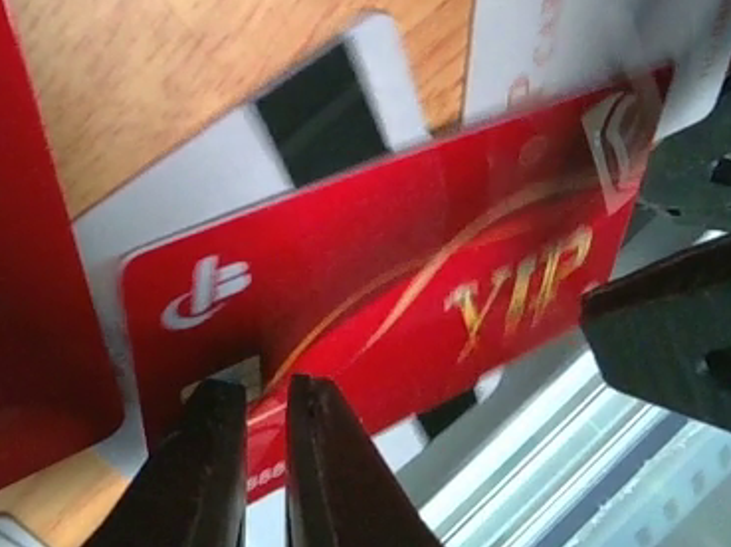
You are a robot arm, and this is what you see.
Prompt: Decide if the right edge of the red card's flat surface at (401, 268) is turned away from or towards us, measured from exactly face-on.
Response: away

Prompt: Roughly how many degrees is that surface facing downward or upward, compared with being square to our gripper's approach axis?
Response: 7 deg down

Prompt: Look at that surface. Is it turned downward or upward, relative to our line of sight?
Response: down

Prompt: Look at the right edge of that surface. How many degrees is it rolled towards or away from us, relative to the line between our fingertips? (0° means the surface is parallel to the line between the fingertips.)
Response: 31 deg away

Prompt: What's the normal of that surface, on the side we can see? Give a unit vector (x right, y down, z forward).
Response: [0.58, 0.57, -0.58]

